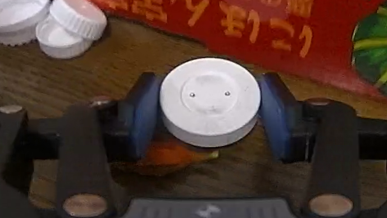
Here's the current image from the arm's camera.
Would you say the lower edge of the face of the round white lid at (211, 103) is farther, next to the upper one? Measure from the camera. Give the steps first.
Normal (right, down, forward): (-0.04, -0.60, -0.80)
Result: No.
